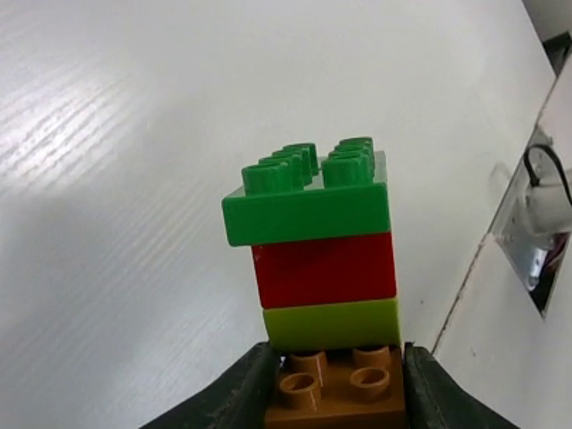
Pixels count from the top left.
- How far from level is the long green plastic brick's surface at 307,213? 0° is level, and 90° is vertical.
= 59°
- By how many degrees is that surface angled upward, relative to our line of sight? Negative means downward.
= -24
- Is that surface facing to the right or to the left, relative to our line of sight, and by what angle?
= Left by 5°
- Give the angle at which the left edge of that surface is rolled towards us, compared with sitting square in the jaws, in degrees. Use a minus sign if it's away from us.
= 1
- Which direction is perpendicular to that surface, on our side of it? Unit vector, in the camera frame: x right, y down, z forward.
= (-0.11, 0.41, -0.91)
